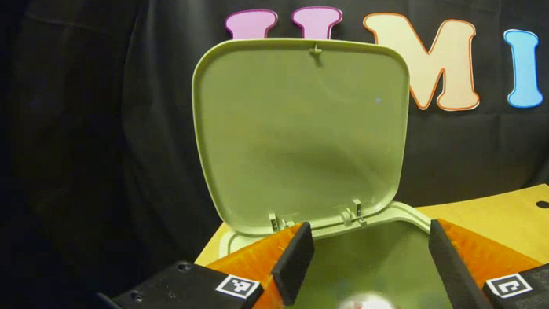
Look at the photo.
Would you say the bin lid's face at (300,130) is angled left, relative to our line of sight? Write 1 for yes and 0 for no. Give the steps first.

Normal (right, down, forward): (0.18, 0.41, -0.89)
Result: 0

